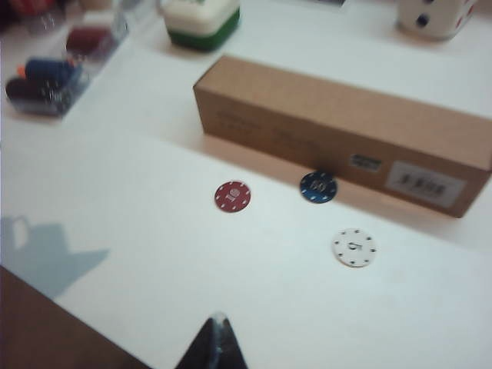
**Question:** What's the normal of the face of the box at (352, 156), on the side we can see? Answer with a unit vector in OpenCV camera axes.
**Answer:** (-0.47, 0.71, -0.53)

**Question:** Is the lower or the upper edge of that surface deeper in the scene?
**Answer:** Lower.

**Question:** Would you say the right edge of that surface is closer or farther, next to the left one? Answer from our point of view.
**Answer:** Closer.

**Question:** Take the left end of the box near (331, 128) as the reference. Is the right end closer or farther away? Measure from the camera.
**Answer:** Closer.

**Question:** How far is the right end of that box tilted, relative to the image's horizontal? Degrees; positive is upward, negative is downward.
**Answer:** -17

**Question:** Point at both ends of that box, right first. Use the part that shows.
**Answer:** (489, 176) and (194, 86)

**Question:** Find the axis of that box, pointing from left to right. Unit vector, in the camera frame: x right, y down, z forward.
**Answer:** (0.88, 0.34, -0.34)

